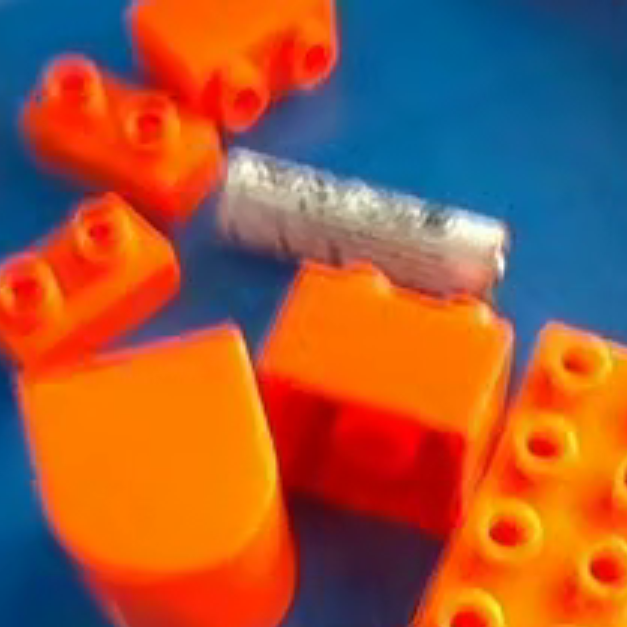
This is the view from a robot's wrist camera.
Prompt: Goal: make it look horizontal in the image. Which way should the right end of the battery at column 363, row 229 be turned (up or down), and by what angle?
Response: Turn it up by 14 degrees.

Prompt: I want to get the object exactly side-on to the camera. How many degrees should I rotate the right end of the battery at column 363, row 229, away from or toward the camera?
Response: Turn it away from the camera by 17 degrees.

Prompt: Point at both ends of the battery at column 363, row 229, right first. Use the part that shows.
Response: column 504, row 265 and column 219, row 192

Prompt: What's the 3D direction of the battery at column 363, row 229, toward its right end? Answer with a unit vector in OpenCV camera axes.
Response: (0.92, 0.23, -0.31)

